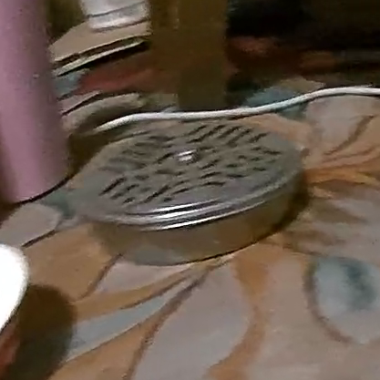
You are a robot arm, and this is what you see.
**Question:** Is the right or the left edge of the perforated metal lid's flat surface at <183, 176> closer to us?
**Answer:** The right edge

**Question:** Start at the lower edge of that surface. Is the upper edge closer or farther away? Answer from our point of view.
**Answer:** Farther away

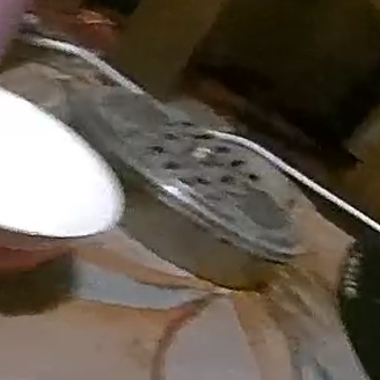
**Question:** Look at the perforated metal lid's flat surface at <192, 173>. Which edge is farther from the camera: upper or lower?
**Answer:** The upper edge

